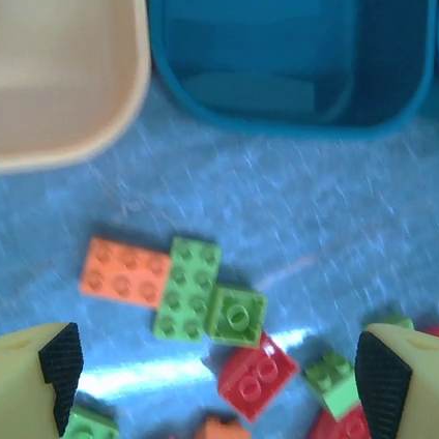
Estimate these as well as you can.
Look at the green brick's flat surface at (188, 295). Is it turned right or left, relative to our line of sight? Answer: right
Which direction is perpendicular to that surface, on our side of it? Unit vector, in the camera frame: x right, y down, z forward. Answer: [0.27, 0.06, -0.96]
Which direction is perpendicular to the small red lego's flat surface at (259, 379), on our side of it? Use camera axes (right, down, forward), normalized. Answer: [0.26, 0.02, -0.97]
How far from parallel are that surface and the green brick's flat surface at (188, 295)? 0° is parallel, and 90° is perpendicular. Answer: 2°
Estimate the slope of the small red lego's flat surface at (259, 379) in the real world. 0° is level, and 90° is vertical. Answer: 5°
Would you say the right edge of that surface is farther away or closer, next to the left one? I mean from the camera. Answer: farther away
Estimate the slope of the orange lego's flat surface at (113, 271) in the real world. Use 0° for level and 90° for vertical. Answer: 2°
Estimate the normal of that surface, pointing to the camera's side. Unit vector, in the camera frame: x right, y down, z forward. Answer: [0.29, 0.07, -0.95]
